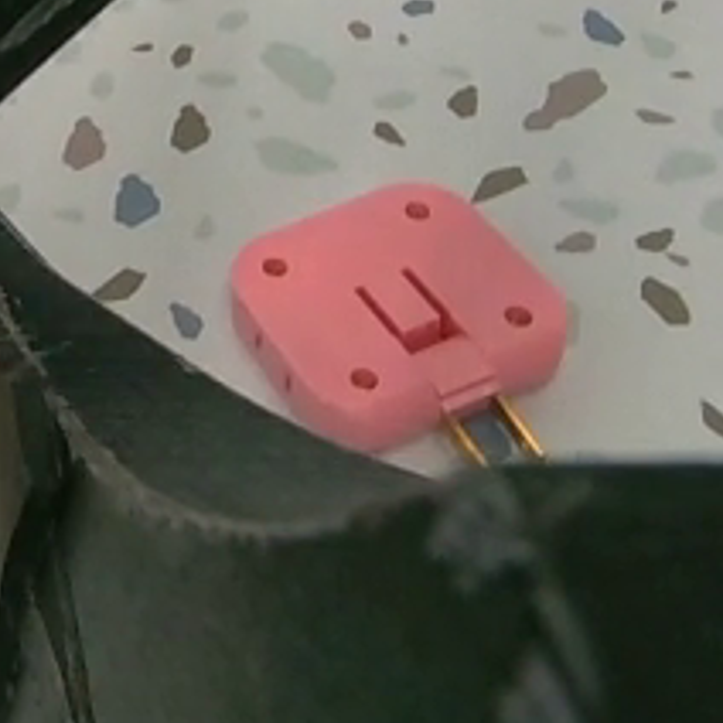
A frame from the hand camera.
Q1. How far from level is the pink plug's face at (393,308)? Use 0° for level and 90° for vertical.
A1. 0°

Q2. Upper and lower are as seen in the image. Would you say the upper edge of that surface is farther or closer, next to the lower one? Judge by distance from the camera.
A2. farther

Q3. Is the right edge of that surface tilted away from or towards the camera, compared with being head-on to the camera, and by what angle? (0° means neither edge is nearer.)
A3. away by 7°

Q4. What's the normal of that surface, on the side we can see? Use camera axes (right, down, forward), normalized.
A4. (0.08, -0.58, -0.81)

